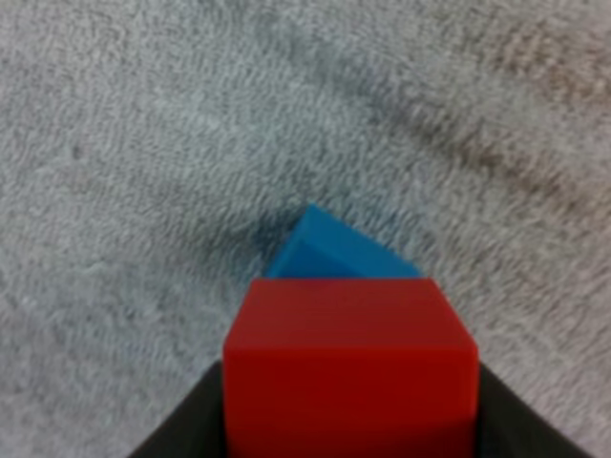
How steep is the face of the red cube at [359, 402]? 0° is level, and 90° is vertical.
9°
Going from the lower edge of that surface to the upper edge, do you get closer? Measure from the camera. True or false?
True
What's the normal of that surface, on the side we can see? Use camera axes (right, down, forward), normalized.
x=-0.02, y=0.12, z=-0.99
